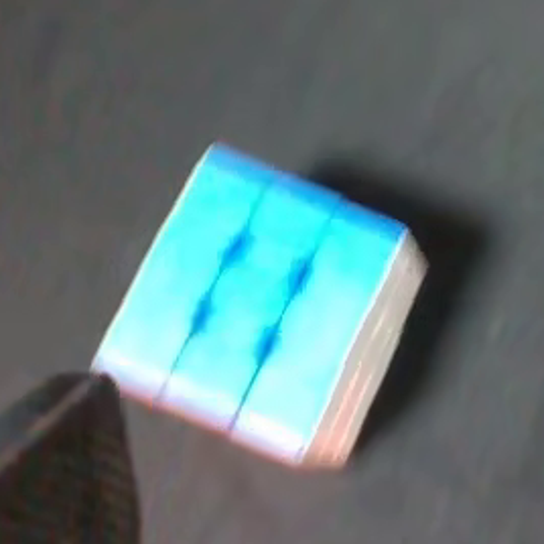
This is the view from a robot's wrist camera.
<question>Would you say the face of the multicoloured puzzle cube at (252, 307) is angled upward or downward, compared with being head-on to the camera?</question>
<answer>upward</answer>
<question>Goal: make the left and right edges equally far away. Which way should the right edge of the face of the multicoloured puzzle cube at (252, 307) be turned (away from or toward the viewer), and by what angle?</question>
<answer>turn it 14° away from the viewer</answer>
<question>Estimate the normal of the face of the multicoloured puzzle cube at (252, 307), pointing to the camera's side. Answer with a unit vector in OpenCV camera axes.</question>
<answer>[-0.23, -0.18, -0.96]</answer>
